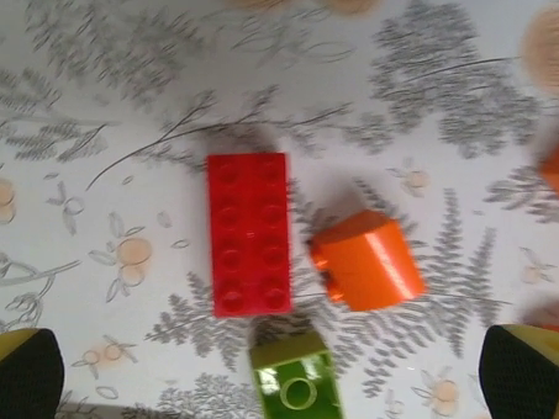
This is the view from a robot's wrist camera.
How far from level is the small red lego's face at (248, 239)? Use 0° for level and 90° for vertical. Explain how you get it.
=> Normal (right, down, forward): [0.18, 0.12, -0.98]
Up: [0.17, 0.13, -0.98]
Result: 1 degree
